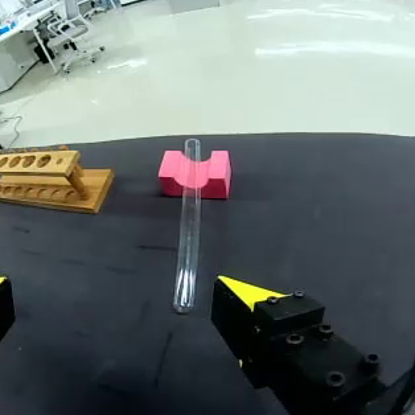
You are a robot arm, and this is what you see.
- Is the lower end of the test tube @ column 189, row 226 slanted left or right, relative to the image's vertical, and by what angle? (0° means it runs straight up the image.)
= 3 deg left.
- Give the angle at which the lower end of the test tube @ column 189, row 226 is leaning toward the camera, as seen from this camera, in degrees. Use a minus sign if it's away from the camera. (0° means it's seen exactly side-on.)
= 21
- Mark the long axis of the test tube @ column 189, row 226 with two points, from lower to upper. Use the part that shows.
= column 183, row 314 and column 191, row 139
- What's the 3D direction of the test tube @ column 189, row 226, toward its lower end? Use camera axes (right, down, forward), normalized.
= x=0.00, y=0.92, z=-0.39
